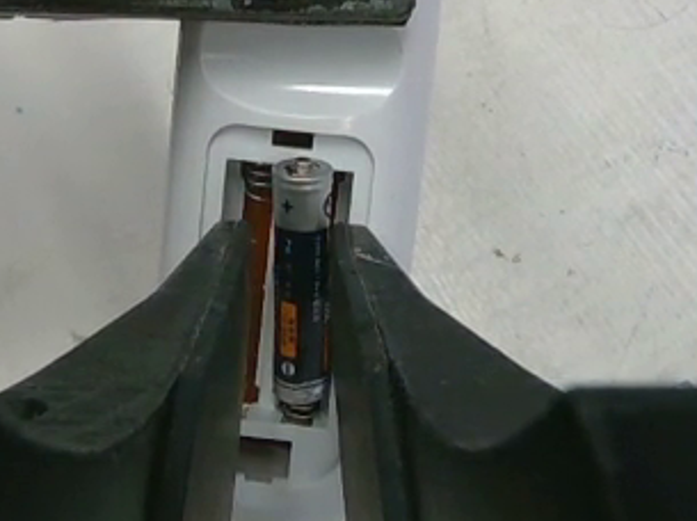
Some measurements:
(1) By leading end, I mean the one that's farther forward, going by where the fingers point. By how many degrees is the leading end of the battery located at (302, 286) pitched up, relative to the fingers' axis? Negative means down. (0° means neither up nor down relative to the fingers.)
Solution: 46
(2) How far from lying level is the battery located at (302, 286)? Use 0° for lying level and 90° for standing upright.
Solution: 31°
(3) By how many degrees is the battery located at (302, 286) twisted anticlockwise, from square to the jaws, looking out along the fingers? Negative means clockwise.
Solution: 0
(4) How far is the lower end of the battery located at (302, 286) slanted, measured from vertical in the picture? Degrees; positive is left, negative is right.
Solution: 0
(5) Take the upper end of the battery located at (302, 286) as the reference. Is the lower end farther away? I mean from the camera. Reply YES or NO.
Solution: YES
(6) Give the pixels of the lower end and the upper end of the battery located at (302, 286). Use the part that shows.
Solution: (302, 419) and (302, 158)
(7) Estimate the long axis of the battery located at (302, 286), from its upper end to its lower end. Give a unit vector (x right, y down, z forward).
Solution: (-0.01, 0.97, 0.23)
